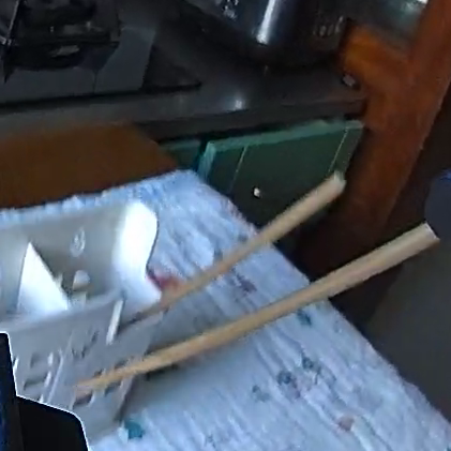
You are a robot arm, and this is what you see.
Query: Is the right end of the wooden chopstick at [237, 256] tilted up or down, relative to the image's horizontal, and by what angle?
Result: up by 33°
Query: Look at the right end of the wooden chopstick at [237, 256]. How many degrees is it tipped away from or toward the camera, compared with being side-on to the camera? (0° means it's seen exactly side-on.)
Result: toward by 38°
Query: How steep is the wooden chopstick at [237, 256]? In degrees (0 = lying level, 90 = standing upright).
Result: 62°
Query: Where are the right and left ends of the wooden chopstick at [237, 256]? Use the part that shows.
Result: [345, 181] and [125, 326]
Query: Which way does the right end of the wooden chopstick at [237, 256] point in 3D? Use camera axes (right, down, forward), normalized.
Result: (0.67, -0.46, -0.59)
